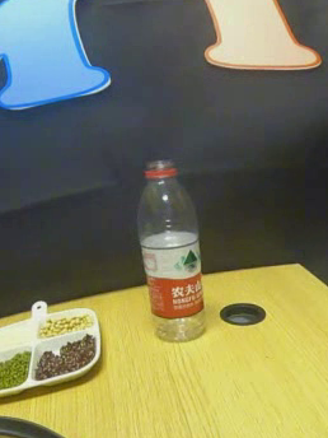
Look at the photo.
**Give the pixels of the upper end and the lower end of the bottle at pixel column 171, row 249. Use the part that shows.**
column 160, row 160 and column 182, row 340

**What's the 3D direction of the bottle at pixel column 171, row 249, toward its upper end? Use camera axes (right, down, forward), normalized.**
x=-0.10, y=-0.99, z=-0.04

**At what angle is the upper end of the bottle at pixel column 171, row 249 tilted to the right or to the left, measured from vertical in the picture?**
To the left by 7°

